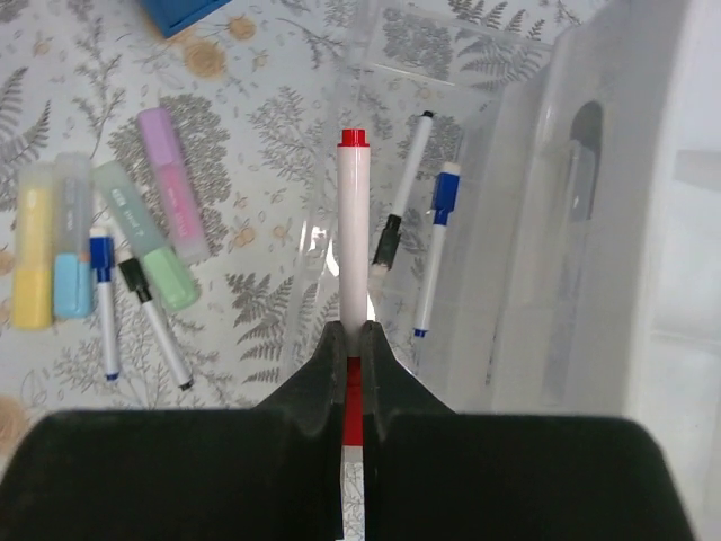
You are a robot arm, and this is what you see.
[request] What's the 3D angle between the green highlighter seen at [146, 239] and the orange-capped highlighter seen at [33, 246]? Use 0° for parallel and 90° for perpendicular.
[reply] 29°.
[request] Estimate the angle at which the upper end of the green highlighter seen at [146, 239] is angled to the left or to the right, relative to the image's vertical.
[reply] 30° left.
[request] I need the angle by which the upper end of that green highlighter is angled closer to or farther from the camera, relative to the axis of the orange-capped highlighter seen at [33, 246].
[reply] 8° farther.
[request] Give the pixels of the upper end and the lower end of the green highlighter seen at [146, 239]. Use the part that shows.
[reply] [103, 165] and [185, 307]
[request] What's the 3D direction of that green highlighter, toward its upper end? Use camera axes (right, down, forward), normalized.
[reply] (-0.51, -0.86, 0.01)
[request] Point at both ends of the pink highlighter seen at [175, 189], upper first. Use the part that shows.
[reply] [151, 109] and [196, 262]
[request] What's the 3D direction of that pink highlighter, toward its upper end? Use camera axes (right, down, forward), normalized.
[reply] (-0.26, -0.96, -0.05)
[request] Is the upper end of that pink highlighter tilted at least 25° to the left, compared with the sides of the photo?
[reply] No.
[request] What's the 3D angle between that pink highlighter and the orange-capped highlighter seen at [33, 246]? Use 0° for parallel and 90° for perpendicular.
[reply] 16°.
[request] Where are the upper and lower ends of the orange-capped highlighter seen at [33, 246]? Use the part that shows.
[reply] [35, 162] and [31, 329]
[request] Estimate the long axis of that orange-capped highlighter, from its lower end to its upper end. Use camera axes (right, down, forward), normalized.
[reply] (-0.03, -1.00, 0.09)
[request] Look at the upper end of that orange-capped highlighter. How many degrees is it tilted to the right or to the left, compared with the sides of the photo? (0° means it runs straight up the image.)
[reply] 1° right.
